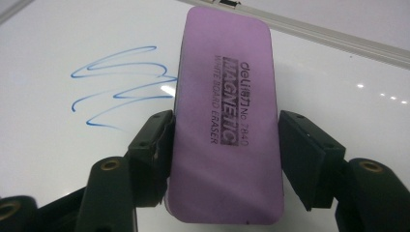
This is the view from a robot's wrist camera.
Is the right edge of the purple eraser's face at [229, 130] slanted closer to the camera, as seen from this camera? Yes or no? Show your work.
Normal (right, down, forward): [0.13, -0.32, -0.94]
Result: No.

